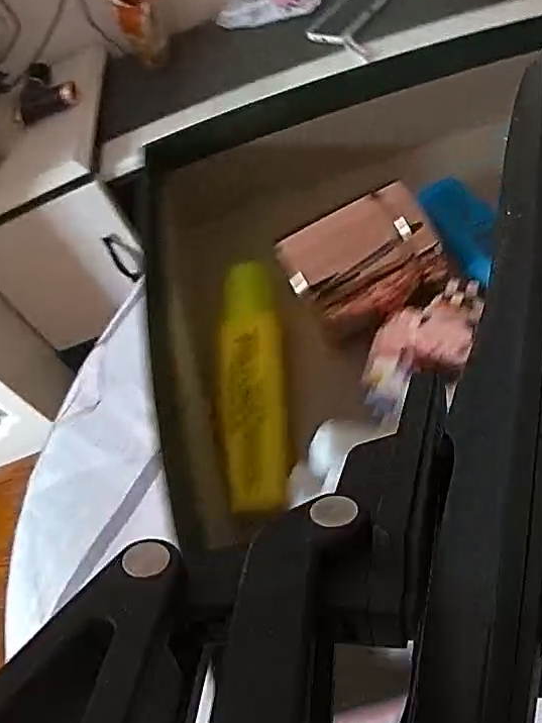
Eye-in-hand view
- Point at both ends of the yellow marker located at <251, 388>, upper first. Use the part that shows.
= <250, 262> and <259, 512>
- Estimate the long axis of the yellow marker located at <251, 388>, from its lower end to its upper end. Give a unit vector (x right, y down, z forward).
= x=-0.03, y=-0.90, z=0.43
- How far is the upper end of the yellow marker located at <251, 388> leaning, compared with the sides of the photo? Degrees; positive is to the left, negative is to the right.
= 2
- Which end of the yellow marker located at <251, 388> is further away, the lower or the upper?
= the upper end
